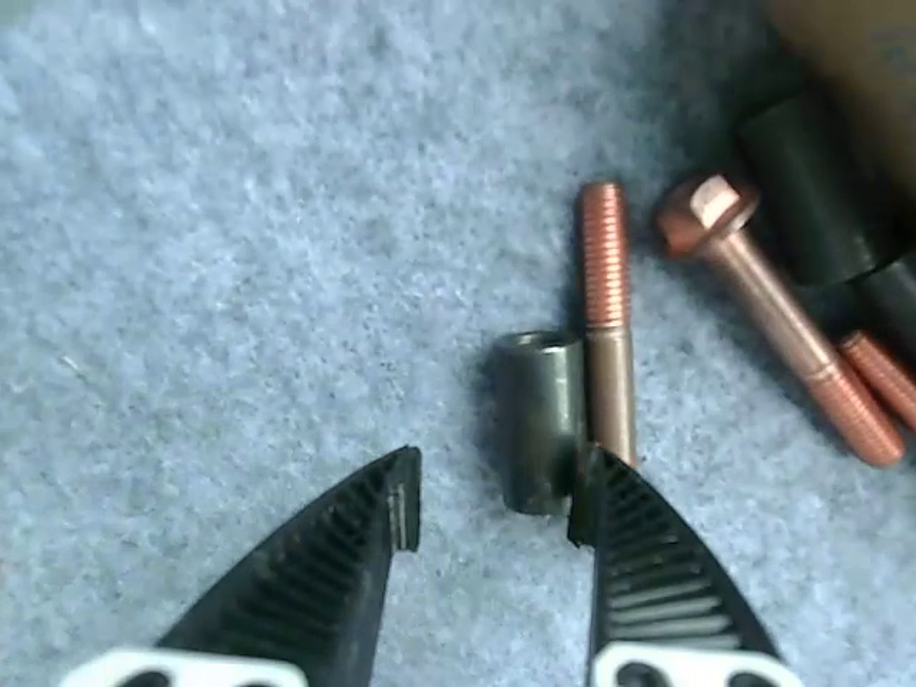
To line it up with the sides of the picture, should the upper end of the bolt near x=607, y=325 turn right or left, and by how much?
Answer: Turn it right by 3 deg
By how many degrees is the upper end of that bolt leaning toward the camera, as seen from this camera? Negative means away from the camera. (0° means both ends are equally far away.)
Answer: 9
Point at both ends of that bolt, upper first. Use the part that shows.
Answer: x=600, y=181 and x=615, y=467
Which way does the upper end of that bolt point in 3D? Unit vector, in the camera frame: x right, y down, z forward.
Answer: (-0.09, -0.98, -0.15)
